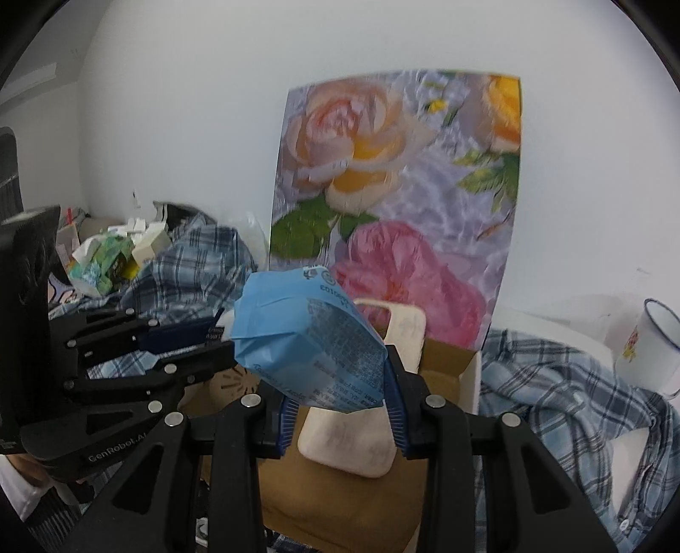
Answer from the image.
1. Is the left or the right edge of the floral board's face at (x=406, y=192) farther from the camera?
left
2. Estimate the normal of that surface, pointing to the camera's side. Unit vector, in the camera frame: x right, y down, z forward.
[-0.53, 0.17, -0.83]
